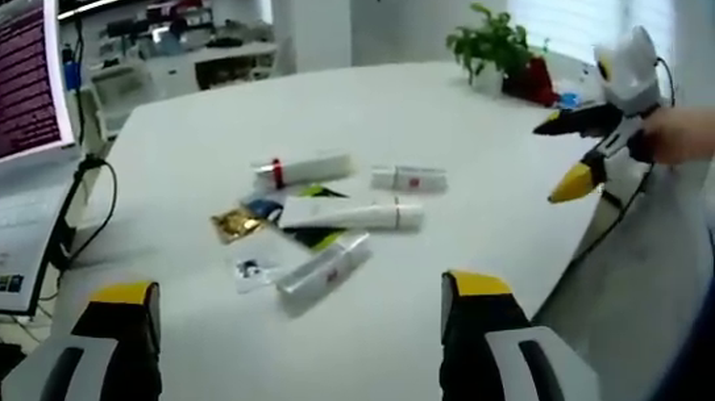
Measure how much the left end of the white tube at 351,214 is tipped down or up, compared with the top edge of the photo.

up by 2°

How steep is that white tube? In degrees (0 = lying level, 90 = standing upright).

3°

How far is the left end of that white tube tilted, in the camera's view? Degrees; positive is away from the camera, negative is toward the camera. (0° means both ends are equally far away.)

4

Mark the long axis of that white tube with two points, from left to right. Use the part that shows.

280,209 and 421,215

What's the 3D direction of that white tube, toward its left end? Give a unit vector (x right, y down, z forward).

[-1.00, -0.04, 0.05]

